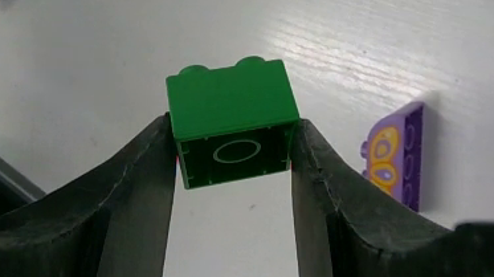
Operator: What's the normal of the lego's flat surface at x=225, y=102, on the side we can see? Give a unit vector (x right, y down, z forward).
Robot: x=0.02, y=-0.44, z=-0.90
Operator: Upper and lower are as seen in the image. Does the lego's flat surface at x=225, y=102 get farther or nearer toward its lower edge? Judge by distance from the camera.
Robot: nearer
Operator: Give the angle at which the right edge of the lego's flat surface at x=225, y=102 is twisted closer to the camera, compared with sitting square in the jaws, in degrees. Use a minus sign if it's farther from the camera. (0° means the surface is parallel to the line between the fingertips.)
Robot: -2
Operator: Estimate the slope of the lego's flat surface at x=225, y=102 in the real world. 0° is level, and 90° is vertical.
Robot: 55 deg
